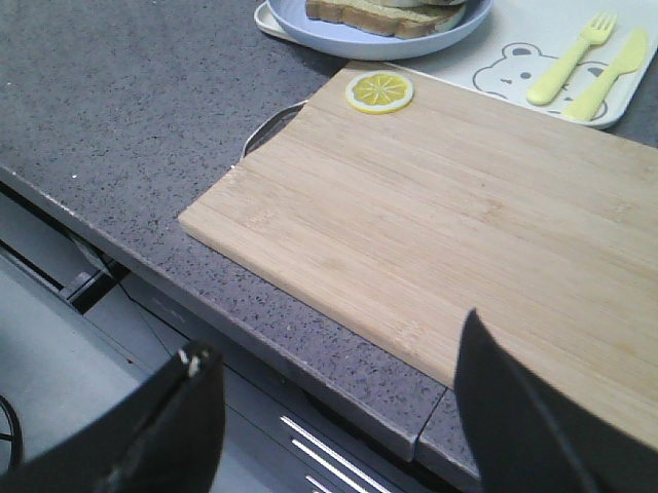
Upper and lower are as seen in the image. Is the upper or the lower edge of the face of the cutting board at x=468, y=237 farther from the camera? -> upper
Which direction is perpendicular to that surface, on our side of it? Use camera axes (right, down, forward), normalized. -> [-0.07, -0.61, -0.79]
